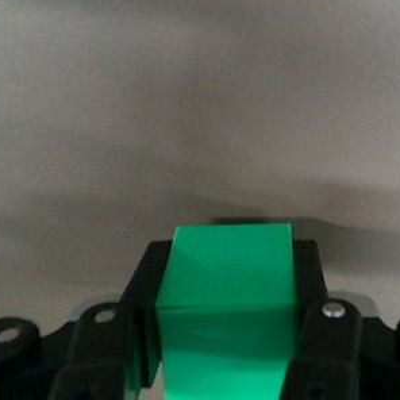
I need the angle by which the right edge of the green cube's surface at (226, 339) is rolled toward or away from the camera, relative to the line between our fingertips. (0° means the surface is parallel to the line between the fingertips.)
Toward the camera by 1 degree
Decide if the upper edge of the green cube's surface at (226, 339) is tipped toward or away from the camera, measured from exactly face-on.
Toward the camera
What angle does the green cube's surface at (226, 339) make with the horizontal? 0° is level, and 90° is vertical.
5 degrees
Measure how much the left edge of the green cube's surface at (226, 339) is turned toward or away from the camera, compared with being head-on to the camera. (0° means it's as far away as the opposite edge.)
Away from the camera by 6 degrees
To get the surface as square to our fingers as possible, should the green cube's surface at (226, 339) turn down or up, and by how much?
Turn it up by 6 degrees
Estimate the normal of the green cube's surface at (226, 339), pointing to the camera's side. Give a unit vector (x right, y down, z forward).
x=-0.13, y=0.43, z=-0.89
